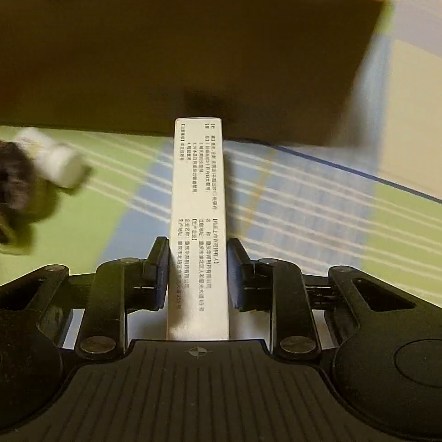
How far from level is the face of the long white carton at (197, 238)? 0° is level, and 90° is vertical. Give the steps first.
Normal (right, down, forward): (0.04, -0.39, -0.92)
Up: (0.03, -0.36, -0.93)
Result: 2°.

